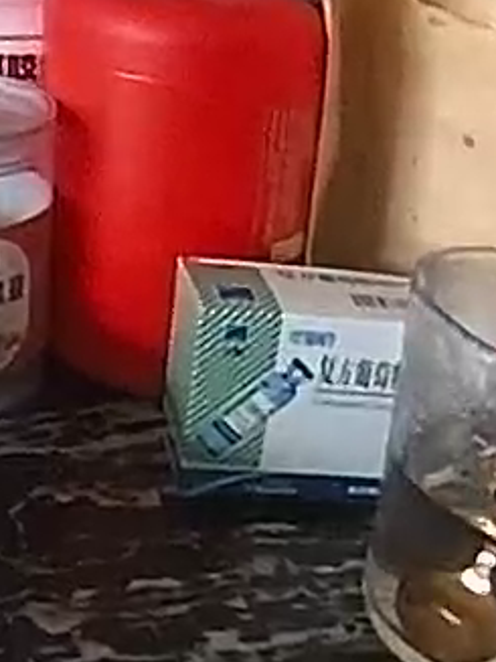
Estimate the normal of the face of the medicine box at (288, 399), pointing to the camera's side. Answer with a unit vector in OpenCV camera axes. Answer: x=0.22, y=0.44, z=-0.87
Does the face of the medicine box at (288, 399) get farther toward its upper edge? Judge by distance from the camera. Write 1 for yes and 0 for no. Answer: 0
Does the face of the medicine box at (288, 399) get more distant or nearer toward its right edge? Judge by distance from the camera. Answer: more distant
